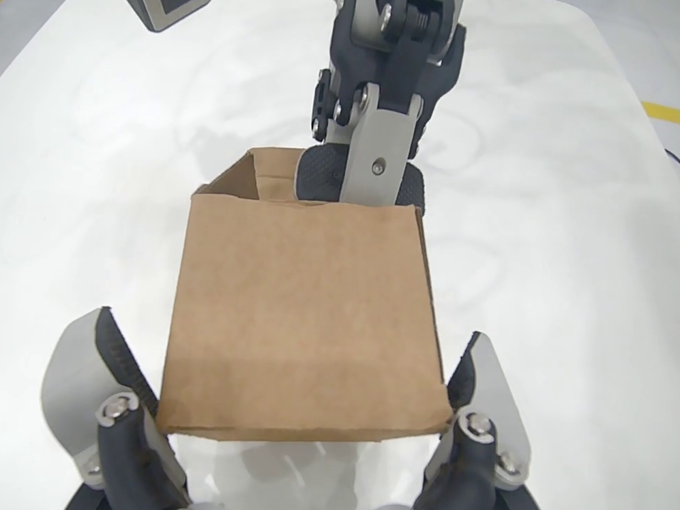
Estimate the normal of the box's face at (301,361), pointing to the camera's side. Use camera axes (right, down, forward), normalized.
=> [0.17, -0.54, -0.83]
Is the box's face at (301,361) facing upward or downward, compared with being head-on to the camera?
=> Up.
